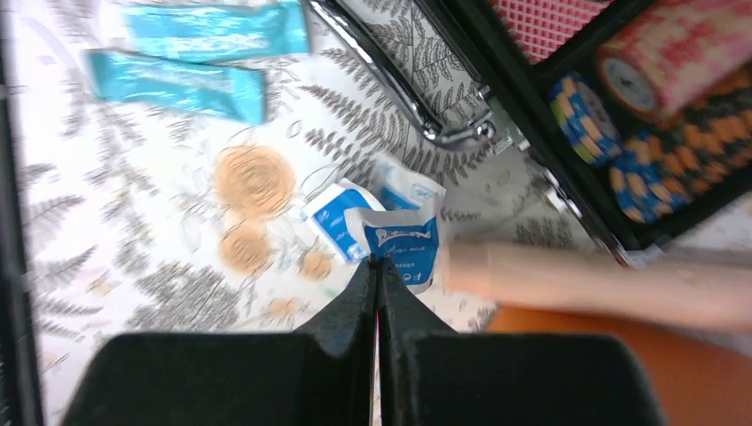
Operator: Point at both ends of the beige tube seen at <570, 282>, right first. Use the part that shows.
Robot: <751, 306> and <439, 264>
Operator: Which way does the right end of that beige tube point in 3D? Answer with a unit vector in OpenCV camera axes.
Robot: (0.99, 0.13, -0.01)
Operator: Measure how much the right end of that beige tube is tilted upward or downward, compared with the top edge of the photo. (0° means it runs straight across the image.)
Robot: 8 degrees down
